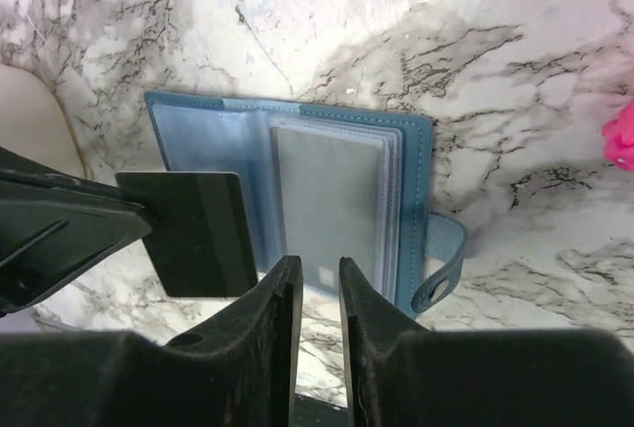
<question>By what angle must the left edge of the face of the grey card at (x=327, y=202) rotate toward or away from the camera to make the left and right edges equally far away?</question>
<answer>Turn it toward the camera by 32°.</answer>
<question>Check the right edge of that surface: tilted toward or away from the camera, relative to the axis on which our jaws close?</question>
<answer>Toward.</answer>
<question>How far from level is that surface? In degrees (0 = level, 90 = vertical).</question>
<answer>4°.</answer>
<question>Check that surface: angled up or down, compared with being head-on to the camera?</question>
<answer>Down.</answer>
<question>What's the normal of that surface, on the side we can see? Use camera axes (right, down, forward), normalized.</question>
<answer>[-0.51, 0.42, -0.75]</answer>
